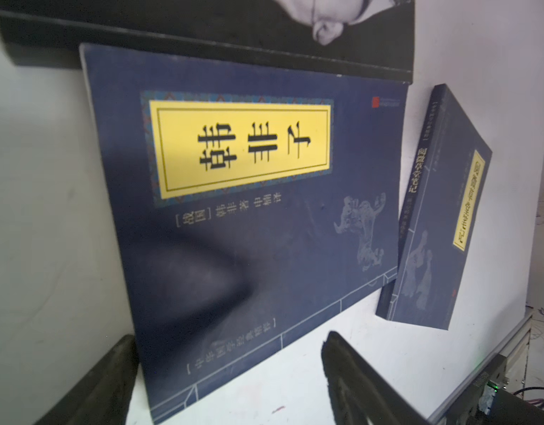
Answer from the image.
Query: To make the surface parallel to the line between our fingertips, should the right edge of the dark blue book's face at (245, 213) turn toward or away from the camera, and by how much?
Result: turn it 30 degrees toward the camera
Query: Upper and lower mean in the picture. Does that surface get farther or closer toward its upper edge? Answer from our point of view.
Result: closer
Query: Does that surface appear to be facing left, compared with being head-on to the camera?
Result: no
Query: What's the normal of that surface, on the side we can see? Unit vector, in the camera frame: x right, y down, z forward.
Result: (0.64, 0.15, -0.76)
